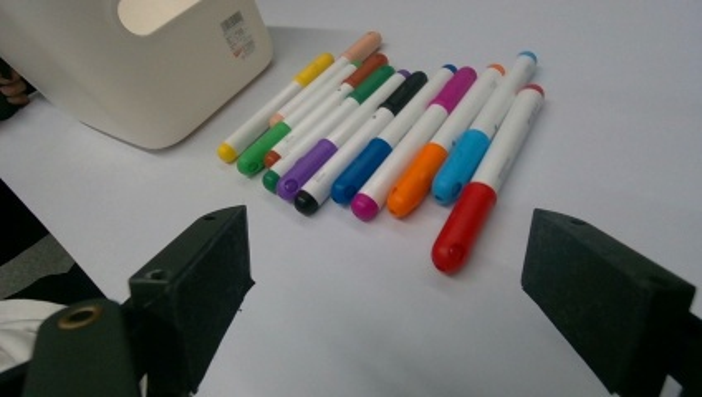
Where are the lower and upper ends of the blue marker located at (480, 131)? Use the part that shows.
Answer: (436, 200) and (532, 52)
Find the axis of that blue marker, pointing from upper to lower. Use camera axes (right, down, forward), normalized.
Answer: x=-0.56, y=0.68, z=-0.48
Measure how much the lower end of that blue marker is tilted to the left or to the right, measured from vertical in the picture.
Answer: 33° to the left
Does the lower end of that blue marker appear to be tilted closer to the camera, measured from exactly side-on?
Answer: Yes
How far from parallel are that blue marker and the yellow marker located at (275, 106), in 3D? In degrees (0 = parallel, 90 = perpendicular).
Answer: 7°
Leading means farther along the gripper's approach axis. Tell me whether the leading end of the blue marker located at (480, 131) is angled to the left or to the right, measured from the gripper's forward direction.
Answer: To the right
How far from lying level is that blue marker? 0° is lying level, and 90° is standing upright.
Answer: 4°
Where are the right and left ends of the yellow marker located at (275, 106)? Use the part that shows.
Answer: (330, 53) and (221, 158)
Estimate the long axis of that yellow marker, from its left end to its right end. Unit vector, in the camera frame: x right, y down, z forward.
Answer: x=0.58, y=-0.73, z=0.37
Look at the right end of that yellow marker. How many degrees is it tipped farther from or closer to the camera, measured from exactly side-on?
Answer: 26° farther from the camera
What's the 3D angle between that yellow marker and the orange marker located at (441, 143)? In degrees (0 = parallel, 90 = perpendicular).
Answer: 4°
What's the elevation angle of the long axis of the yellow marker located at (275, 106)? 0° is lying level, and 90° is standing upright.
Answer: 2°
